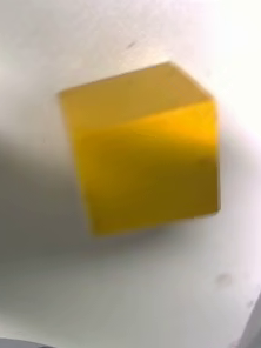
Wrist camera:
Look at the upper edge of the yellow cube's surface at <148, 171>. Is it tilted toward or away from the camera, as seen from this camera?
toward the camera
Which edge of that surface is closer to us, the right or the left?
the left edge
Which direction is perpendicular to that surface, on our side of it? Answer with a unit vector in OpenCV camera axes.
(0.23, 0.45, -0.86)
